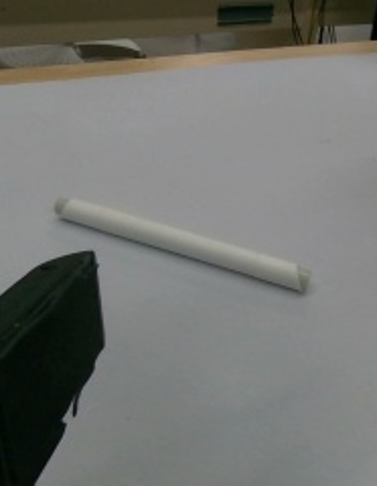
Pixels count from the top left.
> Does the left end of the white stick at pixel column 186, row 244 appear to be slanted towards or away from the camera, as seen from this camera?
away from the camera
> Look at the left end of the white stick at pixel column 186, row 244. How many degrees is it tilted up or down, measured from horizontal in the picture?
17° up
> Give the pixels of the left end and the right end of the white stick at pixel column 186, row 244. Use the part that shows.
column 55, row 204 and column 309, row 281
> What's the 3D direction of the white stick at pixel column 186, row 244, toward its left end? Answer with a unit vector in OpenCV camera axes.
x=-0.91, y=-0.27, z=0.32
